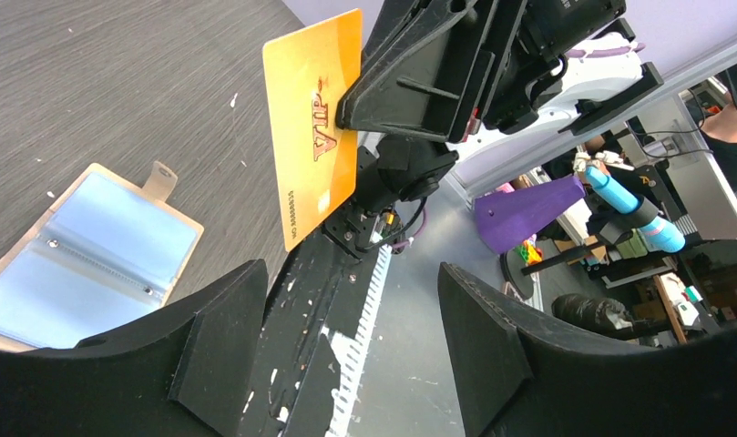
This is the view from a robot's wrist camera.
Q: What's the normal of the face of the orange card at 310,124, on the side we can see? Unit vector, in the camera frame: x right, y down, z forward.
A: [0.87, 0.32, -0.38]
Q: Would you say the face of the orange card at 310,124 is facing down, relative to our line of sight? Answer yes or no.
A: Yes
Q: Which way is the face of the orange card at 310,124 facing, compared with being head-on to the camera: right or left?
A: Right
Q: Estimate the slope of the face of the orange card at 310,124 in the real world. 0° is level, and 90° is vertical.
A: 46°
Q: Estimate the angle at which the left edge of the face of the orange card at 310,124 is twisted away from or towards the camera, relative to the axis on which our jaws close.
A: 59° towards the camera
